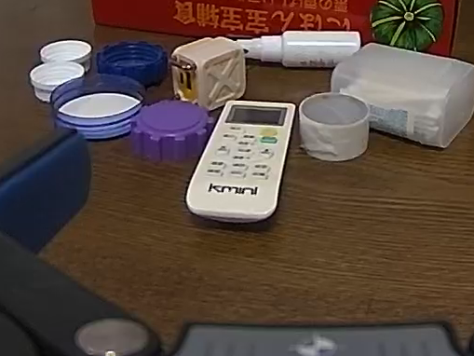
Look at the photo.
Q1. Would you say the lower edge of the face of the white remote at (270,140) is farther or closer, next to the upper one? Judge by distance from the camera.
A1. Closer

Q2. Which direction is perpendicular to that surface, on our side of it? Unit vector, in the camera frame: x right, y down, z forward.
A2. x=-0.01, y=-0.88, z=-0.47

